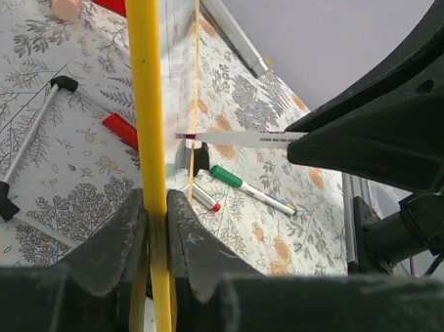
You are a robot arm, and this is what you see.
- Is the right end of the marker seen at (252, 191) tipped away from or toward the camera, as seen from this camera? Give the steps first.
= Ends: right (295, 215); left (211, 168)
Axis, left to right (right, down, forward): [0.68, 0.39, 0.63]
Result: away
